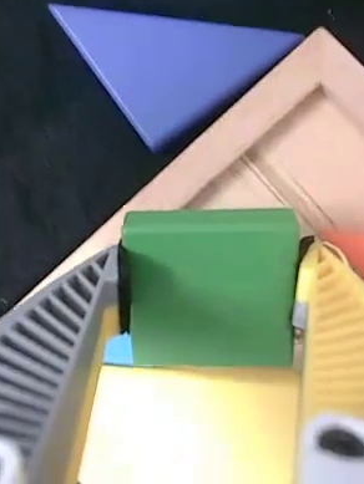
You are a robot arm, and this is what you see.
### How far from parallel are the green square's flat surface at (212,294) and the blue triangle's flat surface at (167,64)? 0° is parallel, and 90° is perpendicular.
22 deg

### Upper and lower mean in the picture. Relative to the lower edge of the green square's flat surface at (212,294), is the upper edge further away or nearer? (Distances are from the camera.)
Nearer

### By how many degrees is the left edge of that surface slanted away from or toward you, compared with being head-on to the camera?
Away from me by 3 deg

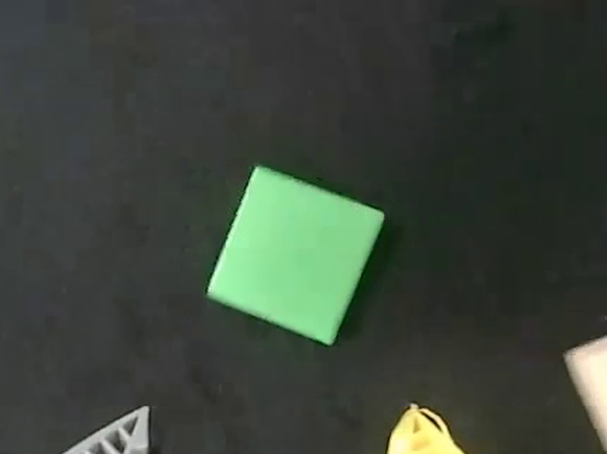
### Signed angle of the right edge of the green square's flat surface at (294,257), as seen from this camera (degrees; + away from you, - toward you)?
-5

